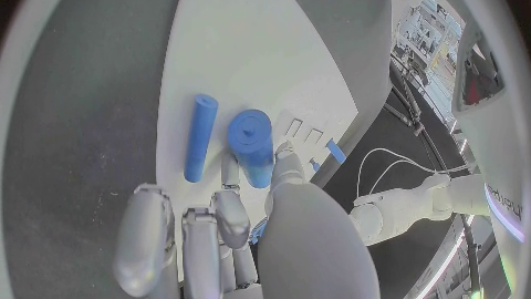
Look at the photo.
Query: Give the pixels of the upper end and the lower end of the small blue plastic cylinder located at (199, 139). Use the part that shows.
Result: (208, 95) and (191, 182)
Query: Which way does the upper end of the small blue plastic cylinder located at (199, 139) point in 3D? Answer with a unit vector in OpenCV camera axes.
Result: x=0.46, y=-0.77, z=-0.44
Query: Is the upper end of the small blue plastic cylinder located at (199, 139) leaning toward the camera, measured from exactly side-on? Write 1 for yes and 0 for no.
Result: 1
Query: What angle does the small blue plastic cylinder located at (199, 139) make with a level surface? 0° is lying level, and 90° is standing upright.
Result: 2 degrees.
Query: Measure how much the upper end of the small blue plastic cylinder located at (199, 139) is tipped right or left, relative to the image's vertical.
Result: Right by 11 degrees.
